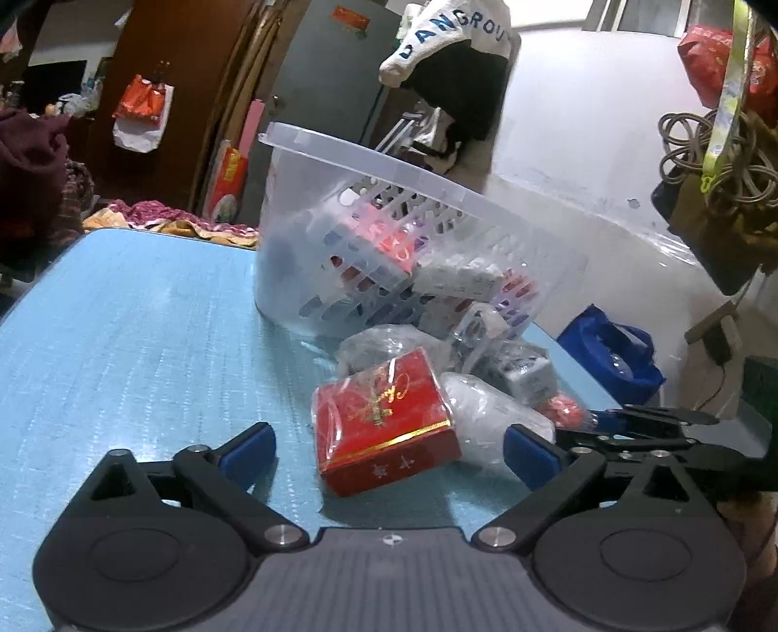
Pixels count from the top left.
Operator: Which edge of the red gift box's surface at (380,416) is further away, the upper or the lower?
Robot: Upper.
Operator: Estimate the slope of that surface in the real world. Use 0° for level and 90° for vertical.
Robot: 40 deg.
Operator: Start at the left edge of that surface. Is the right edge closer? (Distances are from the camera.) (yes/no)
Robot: Yes.
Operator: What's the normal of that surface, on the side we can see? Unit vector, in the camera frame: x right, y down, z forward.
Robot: [-0.28, -0.78, -0.56]
